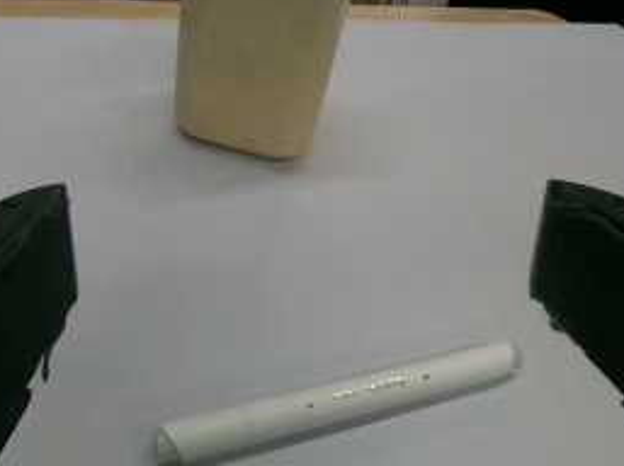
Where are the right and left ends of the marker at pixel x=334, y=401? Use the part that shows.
x=519, y=352 and x=154, y=447
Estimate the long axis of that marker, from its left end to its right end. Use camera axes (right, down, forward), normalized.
(0.89, -0.12, 0.44)
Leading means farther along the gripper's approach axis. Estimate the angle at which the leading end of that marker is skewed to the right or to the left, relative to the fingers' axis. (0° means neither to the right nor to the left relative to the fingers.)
Right by 70°
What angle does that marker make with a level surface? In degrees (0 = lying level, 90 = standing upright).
0°
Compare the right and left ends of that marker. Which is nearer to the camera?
Left
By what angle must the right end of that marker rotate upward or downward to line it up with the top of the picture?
Turn it down by 15°
